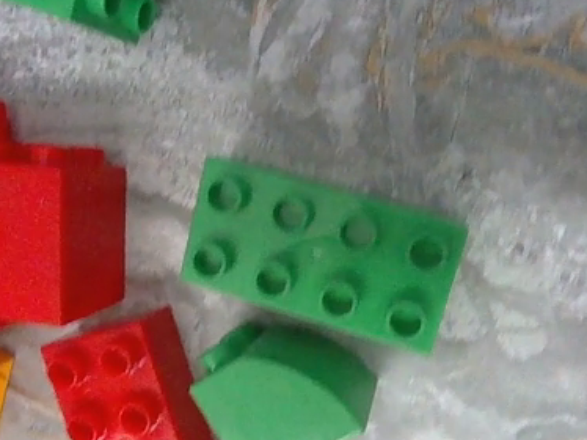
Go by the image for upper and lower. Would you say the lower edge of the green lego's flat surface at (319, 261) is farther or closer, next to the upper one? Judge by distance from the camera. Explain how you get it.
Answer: Normal (right, down, forward): (-0.24, 0.09, -0.97)
Result: Farther.
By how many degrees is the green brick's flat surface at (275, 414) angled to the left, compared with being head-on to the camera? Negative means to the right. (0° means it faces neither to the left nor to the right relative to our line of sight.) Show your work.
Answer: Normal (right, down, forward): (-0.24, 0.10, -0.97)
Result: 16
